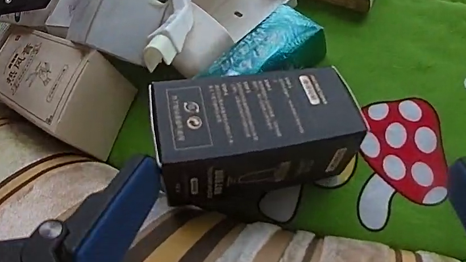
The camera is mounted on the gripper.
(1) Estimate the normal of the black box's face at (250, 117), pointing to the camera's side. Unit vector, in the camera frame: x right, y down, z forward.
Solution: x=0.16, y=-0.53, z=-0.83
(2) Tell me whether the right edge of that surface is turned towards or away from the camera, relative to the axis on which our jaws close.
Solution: away
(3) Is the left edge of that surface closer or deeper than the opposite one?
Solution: closer
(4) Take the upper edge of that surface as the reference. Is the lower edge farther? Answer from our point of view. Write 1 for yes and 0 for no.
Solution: 0
